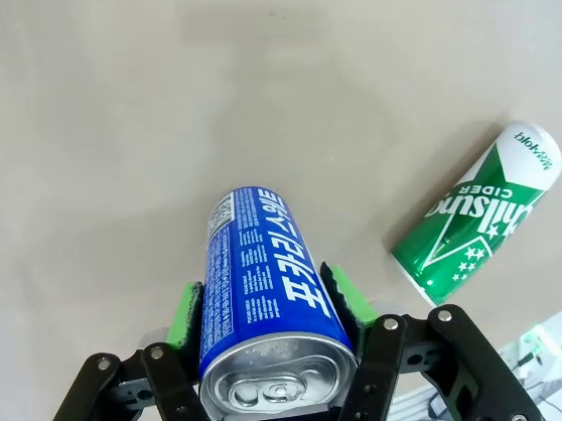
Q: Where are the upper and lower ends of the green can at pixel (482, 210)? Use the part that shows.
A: (544, 130) and (411, 283)
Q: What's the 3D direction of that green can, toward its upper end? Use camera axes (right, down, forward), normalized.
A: x=0.71, y=-0.69, z=-0.15
